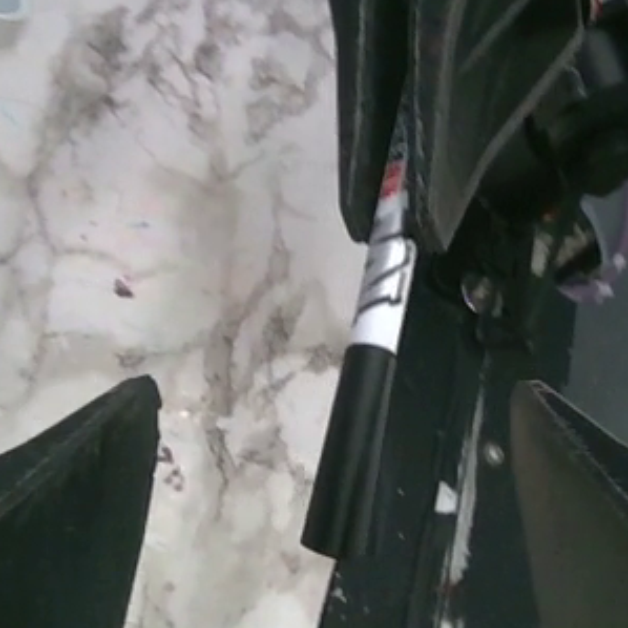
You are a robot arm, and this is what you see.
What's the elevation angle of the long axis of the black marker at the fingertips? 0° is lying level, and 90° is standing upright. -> 12°.
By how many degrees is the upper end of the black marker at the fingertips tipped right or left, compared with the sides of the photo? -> Right by 9°.
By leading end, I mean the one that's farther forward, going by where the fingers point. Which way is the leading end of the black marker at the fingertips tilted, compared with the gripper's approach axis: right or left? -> Right.
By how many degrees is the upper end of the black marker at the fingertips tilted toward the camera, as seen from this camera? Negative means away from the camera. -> -18
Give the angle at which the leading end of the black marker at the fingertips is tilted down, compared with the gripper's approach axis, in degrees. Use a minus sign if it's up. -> -21
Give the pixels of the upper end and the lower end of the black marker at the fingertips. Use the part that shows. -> (409,121) and (338,558)
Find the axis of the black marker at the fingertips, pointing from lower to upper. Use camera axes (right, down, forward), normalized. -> x=0.18, y=-0.94, z=0.30
